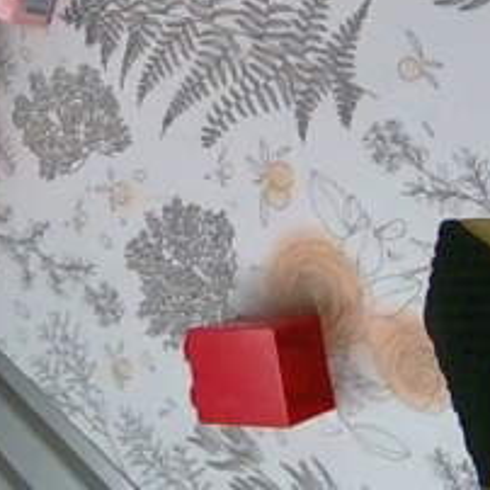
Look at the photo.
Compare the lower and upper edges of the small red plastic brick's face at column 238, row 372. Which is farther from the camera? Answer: the lower edge
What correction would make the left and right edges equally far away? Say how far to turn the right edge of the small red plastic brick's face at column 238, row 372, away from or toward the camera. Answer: turn it 34° away from the camera
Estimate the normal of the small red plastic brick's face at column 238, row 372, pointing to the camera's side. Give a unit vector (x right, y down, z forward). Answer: [-0.55, 0.10, -0.83]
